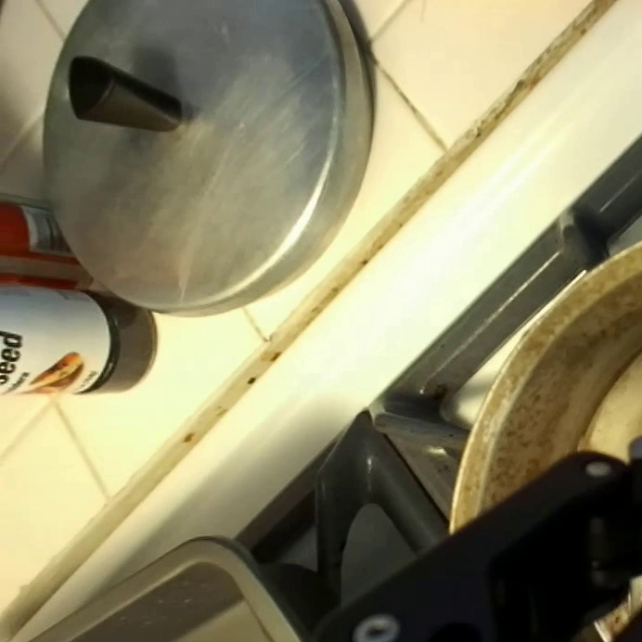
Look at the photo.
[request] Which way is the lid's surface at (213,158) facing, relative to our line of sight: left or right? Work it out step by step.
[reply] Normal (right, down, forward): (-0.62, 0.00, -0.78)
Result: Left
